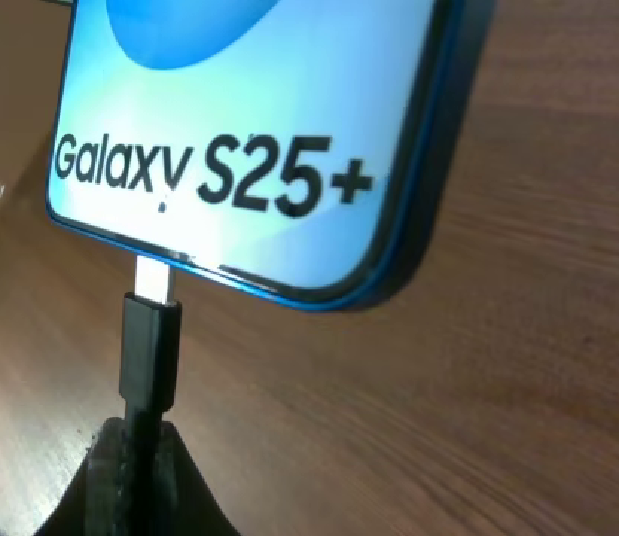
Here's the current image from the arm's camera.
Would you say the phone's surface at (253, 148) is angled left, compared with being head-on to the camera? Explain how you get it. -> Normal (right, down, forward): x=-0.53, y=-0.07, z=-0.85
Result: Yes.
